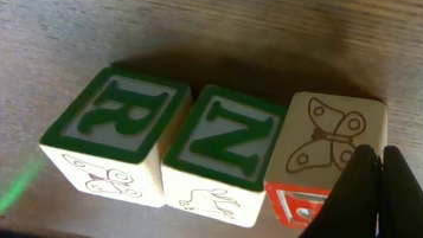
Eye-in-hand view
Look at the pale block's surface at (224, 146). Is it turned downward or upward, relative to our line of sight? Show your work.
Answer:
Normal (right, down, forward): x=-0.06, y=-0.45, z=-0.89
Result: upward
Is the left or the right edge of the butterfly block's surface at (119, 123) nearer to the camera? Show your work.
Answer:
Normal (right, down, forward): x=-0.16, y=-0.51, z=-0.85
Result: the right edge
